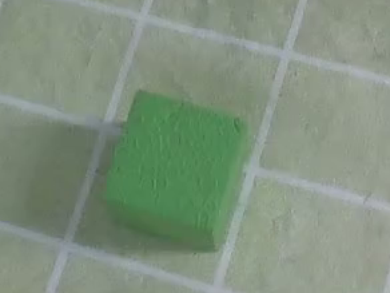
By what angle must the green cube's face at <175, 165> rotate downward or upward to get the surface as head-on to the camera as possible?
turn it 15 degrees down
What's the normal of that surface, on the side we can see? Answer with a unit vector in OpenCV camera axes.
[-0.04, -0.27, -0.96]
